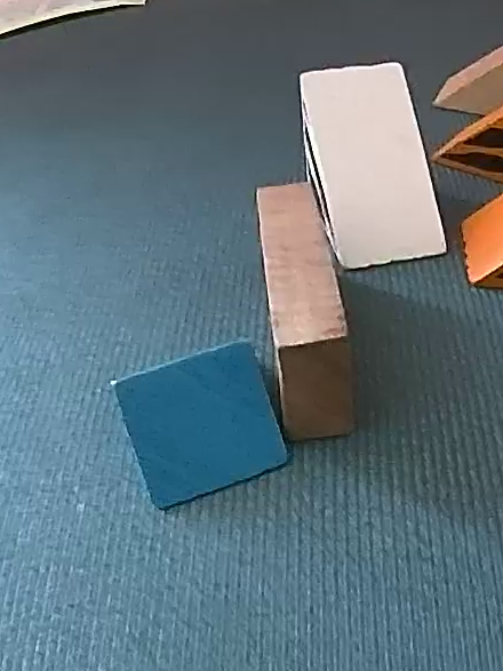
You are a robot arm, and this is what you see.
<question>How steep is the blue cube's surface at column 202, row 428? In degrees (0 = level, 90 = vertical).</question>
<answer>47 deg</answer>
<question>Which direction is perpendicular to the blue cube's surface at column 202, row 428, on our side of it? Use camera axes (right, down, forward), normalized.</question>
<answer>[0.08, -0.04, -1.00]</answer>
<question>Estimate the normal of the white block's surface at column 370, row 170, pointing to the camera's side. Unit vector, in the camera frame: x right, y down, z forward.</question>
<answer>[-0.01, -0.06, -1.00]</answer>
